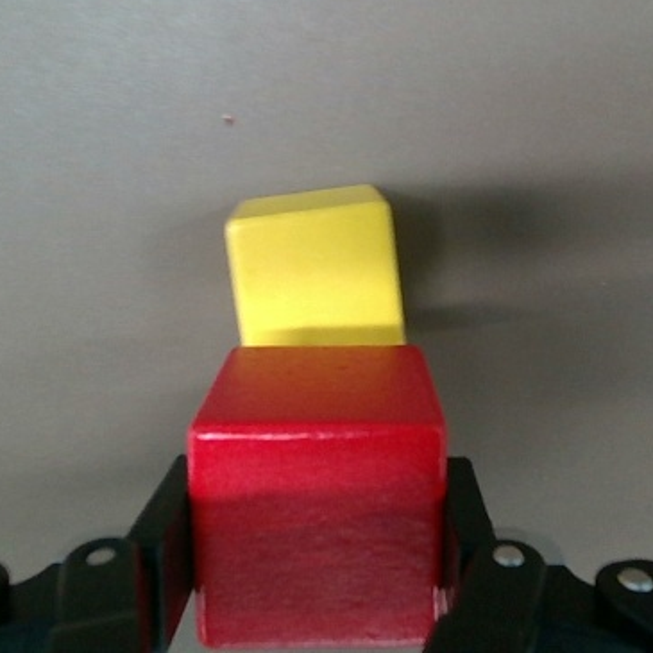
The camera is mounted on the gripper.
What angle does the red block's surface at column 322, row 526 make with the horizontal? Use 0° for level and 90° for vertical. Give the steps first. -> Normal (right, down, forward): x=-0.04, y=0.25, z=-0.97
Up: x=0.02, y=0.31, z=-0.95
Result: 5 degrees
